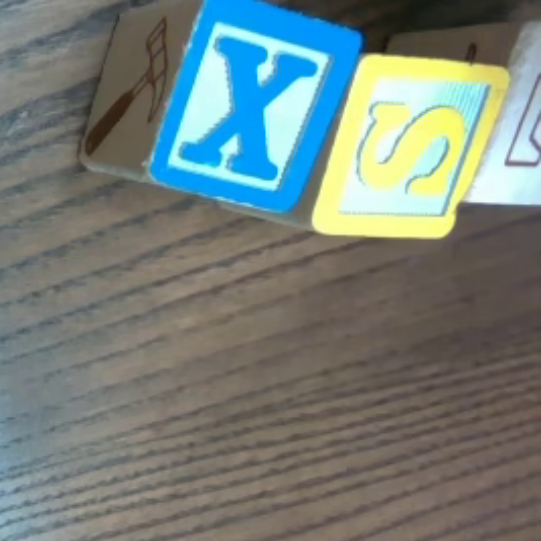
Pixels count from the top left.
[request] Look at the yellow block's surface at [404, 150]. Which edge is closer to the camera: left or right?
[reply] the left edge
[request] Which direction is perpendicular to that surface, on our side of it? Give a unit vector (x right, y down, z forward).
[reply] x=0.59, y=0.24, z=-0.77
